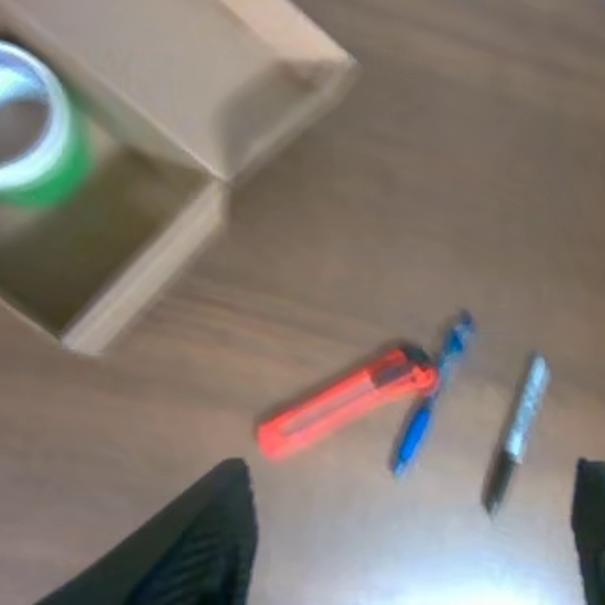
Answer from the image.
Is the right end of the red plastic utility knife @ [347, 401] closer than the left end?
No.
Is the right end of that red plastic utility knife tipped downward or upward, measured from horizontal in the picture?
Up.
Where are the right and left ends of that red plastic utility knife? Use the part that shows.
[429, 356] and [260, 449]
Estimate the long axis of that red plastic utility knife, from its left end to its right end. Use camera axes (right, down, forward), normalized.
x=0.89, y=-0.43, z=0.16
